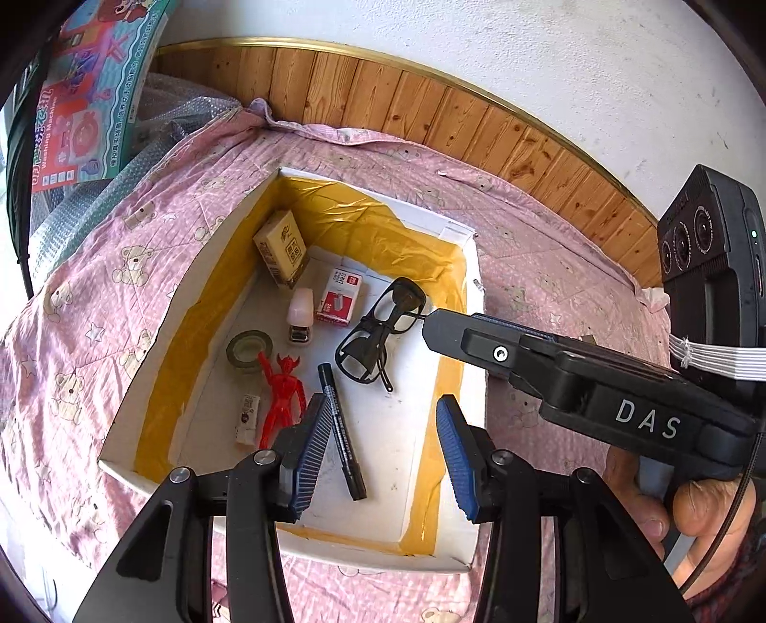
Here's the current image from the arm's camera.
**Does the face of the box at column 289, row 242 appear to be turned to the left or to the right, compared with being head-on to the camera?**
right

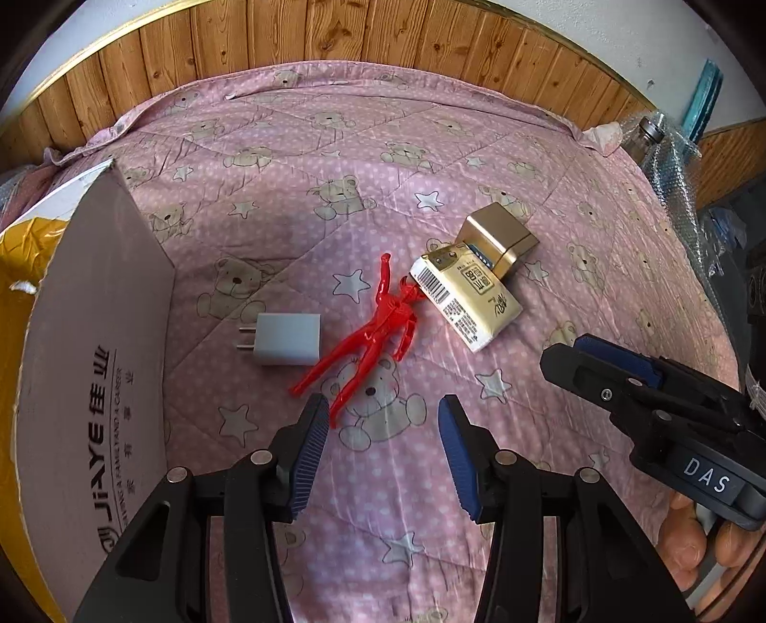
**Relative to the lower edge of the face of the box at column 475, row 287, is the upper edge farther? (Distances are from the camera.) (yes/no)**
yes

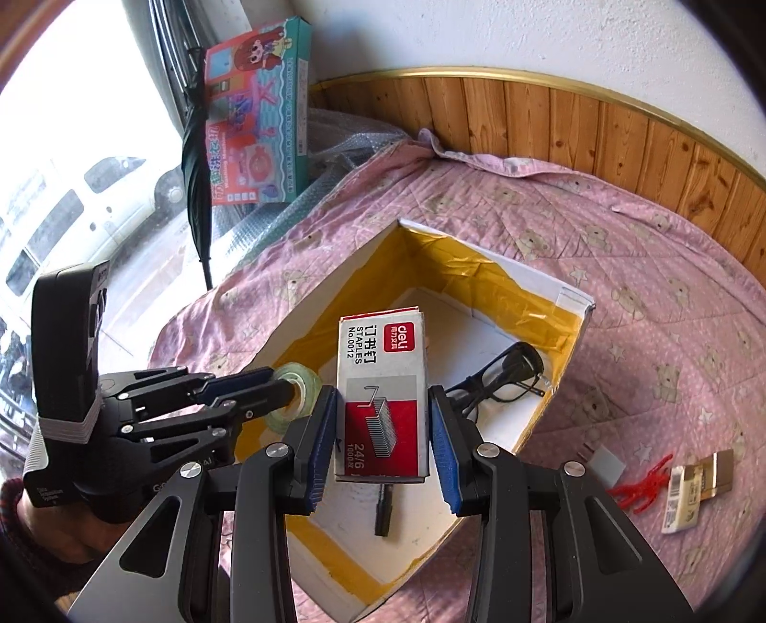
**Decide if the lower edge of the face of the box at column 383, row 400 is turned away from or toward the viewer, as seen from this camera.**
toward

